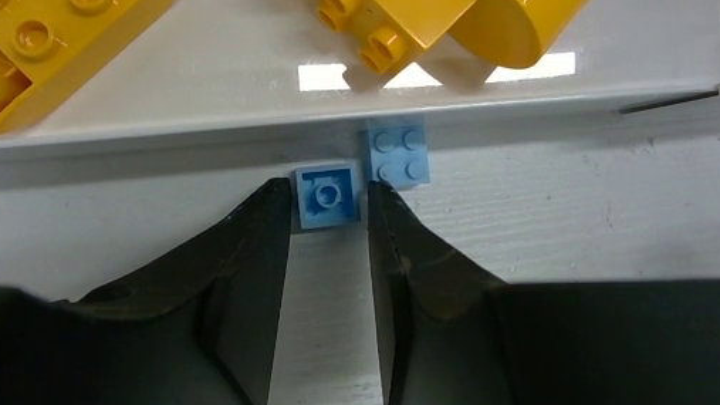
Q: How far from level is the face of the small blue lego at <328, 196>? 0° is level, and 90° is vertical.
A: 0 degrees
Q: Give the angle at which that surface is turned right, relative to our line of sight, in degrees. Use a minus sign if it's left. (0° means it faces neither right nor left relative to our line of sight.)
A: 7
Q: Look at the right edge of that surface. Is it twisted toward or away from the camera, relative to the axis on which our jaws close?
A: away from the camera
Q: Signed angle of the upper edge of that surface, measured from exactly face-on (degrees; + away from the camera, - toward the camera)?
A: -4
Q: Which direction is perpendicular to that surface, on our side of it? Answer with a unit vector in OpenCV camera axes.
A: [0.17, 0.08, -0.98]
